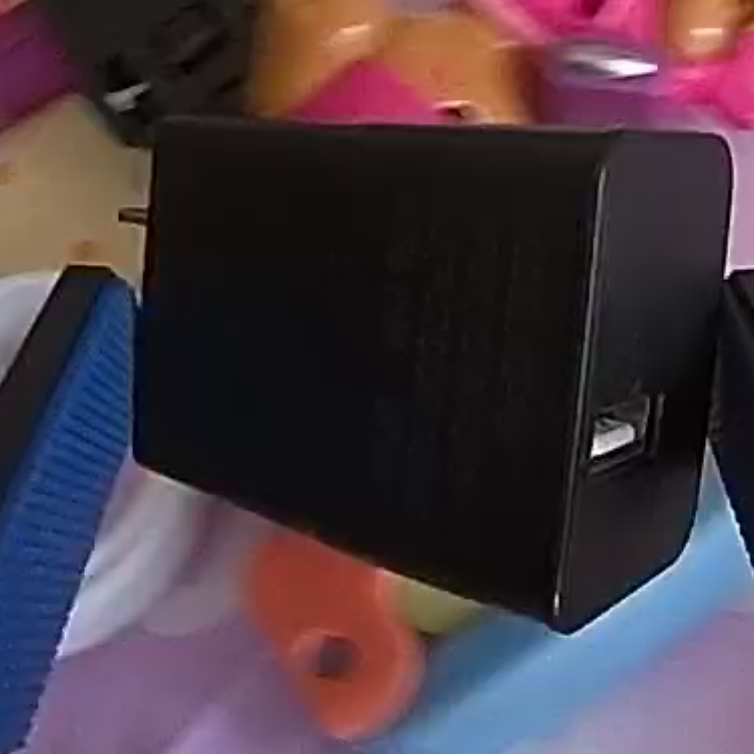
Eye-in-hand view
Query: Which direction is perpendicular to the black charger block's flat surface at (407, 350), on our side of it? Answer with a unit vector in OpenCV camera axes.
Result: x=-0.58, y=0.10, z=-0.81
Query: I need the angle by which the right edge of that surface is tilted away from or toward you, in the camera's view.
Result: 35 degrees toward me
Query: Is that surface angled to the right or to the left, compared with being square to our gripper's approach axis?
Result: to the left
